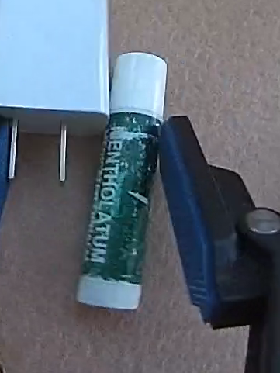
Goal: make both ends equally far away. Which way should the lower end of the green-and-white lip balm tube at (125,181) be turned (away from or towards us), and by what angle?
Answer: turn it 7 degrees away from us
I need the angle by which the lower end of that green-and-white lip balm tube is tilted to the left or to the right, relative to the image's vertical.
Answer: 8 degrees left
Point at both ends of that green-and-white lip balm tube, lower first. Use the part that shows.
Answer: (105,307) and (143,52)
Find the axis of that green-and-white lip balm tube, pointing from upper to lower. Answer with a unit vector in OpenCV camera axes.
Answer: [-0.13, 0.99, -0.10]
